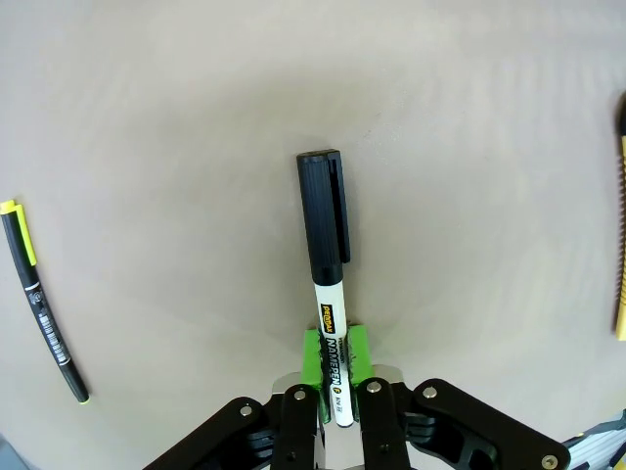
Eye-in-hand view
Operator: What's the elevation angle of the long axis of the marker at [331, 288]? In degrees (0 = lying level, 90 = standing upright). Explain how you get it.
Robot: Ends: upper [320, 150]; lower [340, 427]
Axis, lower to upper (right, down, forward): [-0.09, -0.96, -0.28]
Up: [-0.03, 0.34, -0.94]
Result: 3°
